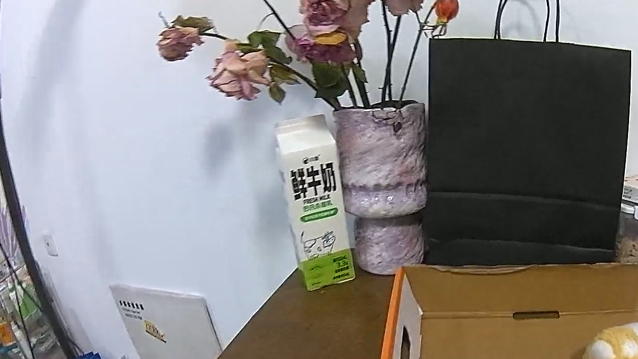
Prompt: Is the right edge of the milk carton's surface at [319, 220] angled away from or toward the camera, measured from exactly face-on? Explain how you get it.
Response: Normal (right, down, forward): x=0.21, y=0.18, z=-0.96
Result: Away

